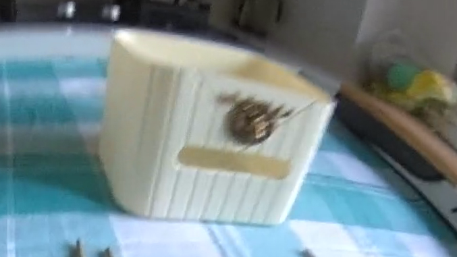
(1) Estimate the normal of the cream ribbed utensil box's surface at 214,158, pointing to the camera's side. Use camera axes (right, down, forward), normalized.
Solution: x=0.37, y=0.43, z=-0.83
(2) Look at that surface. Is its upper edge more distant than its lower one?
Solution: no
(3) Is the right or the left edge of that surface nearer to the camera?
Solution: left
